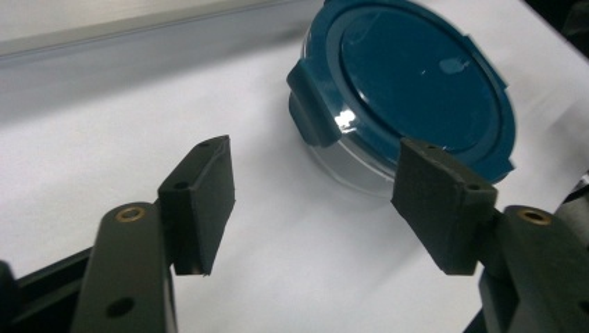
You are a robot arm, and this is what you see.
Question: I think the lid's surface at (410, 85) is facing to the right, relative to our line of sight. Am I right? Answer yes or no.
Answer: Yes.

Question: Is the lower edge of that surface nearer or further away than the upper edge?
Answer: Nearer.

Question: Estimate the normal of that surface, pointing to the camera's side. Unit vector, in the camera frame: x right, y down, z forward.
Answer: x=0.28, y=-0.40, z=-0.87

